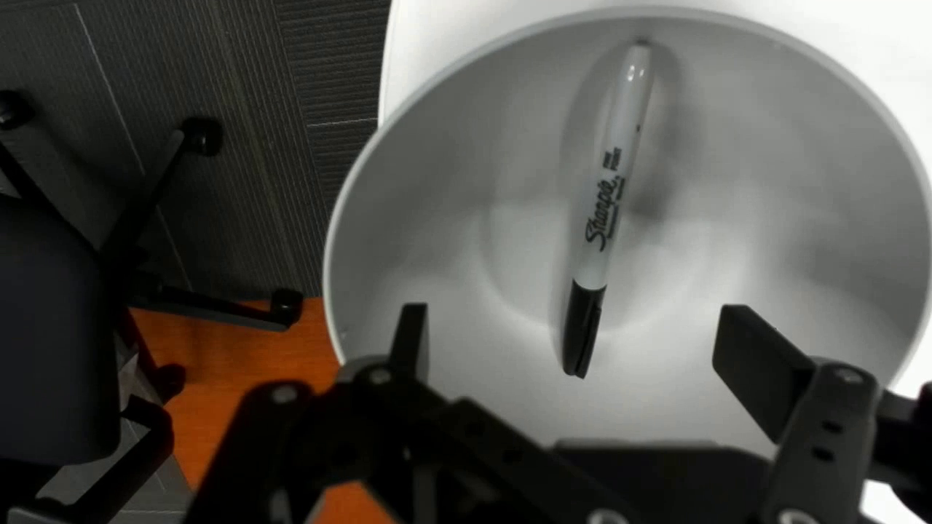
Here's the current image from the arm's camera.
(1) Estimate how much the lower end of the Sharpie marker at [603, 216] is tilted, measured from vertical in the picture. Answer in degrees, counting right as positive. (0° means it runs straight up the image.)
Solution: -12
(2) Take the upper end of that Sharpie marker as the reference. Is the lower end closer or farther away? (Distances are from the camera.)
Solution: Farther away.
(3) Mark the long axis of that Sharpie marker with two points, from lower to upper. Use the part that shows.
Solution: [570, 375] and [639, 43]
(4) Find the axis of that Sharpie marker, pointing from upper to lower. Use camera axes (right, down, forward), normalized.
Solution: (-0.03, 0.83, 0.56)
